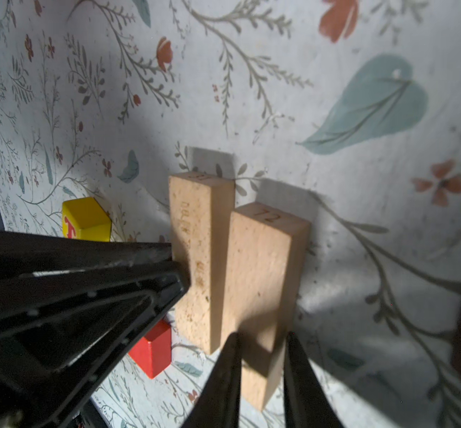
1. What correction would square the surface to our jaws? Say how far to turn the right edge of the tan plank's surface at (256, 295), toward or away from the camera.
Turn it 33 degrees away from the camera
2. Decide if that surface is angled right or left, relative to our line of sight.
Left
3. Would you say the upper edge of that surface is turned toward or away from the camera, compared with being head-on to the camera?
Toward the camera
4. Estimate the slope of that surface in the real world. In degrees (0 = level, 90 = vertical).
2 degrees
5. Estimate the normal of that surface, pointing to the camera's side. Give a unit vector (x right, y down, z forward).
x=-0.64, y=0.23, z=-0.73
